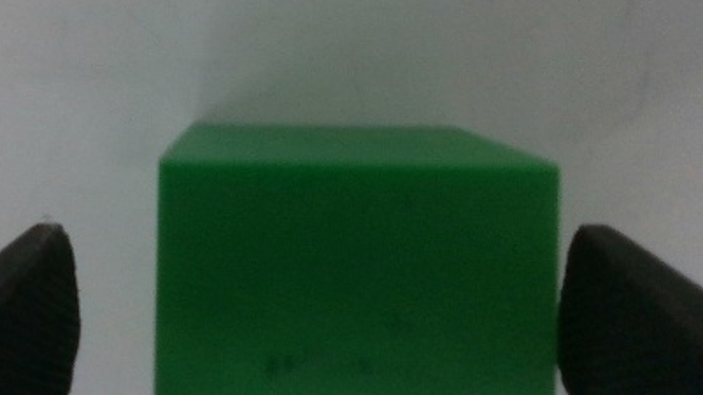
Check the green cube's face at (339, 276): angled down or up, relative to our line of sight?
down
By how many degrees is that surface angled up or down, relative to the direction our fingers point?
up by 18 deg
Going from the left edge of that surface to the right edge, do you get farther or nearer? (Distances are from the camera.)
farther
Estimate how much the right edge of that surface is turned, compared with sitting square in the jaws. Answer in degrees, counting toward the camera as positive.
-4
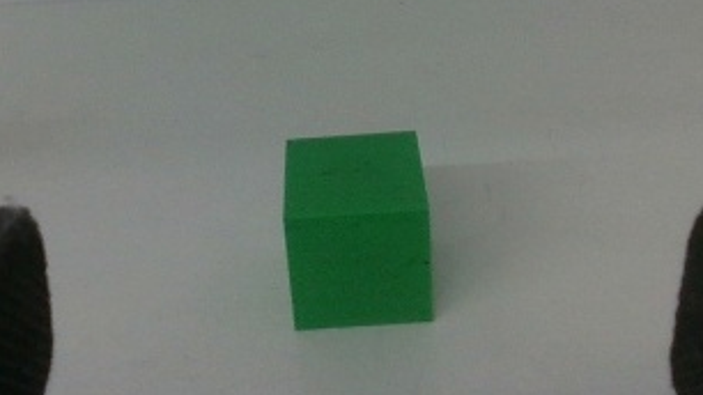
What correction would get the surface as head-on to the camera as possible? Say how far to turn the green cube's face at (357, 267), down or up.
turn it up by 39 deg
